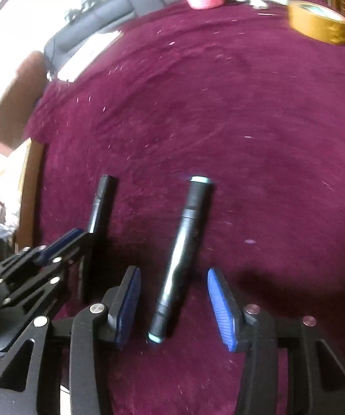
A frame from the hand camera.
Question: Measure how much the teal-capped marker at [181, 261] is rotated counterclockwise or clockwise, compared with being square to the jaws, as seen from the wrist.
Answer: 17° clockwise.

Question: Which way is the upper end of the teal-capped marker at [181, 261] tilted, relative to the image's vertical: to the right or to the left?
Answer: To the right.

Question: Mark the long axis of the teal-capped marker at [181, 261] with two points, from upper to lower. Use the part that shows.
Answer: [204, 177] and [155, 344]

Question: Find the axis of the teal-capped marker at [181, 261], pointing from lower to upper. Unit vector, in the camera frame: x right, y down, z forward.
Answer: x=0.27, y=-0.95, z=0.13

